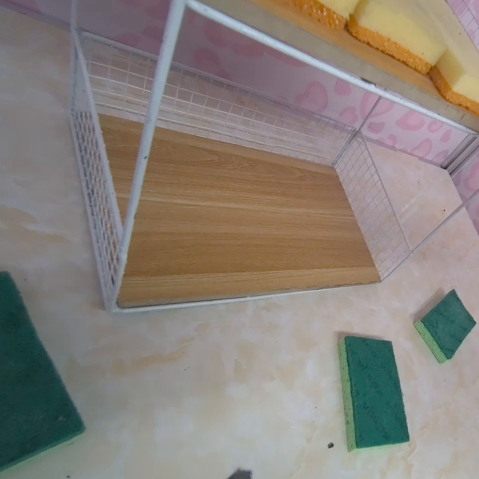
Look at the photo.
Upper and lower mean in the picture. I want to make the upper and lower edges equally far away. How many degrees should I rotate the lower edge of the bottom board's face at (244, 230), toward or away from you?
turn it 38° away from me
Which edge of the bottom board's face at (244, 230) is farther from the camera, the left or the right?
the right edge
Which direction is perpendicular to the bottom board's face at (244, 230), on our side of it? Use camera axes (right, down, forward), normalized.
x=0.31, y=-0.57, z=-0.76
